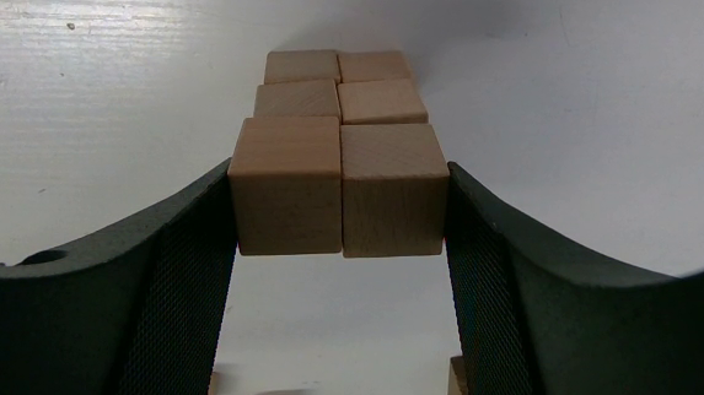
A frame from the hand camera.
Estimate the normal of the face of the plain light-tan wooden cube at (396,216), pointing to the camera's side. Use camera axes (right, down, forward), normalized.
x=0.02, y=0.58, z=-0.81
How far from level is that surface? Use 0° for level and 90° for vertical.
5°.
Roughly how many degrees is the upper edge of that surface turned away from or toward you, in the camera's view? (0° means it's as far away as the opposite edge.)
Toward by 38°.
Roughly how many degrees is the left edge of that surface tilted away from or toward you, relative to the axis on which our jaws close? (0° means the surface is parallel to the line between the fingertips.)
Toward by 3°.
